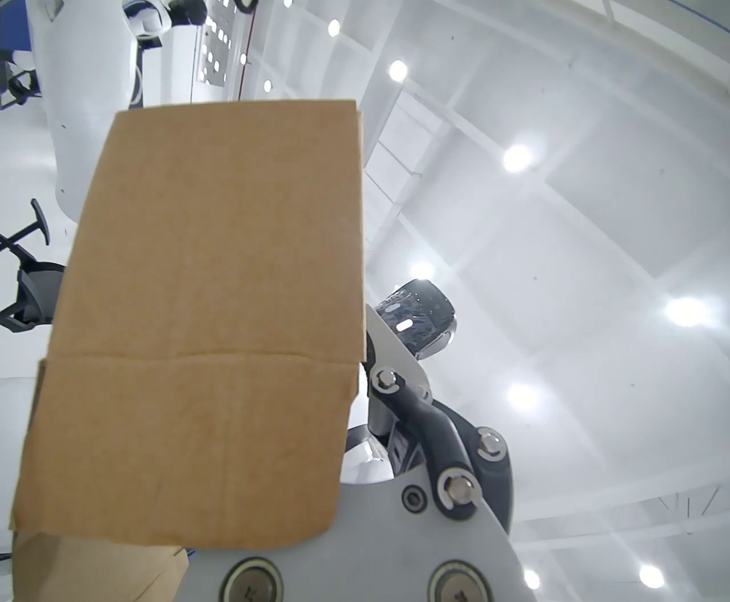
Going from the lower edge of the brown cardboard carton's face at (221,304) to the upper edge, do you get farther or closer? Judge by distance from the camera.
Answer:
Farther
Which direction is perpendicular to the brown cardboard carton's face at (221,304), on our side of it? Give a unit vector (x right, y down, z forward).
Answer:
x=0.08, y=-0.33, z=-0.94
